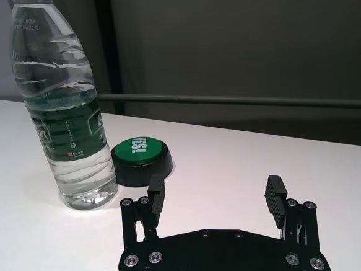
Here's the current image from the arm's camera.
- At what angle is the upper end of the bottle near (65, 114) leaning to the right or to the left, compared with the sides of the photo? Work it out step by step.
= Ends: upper (31, 0); lower (93, 208)
Result: 17° left
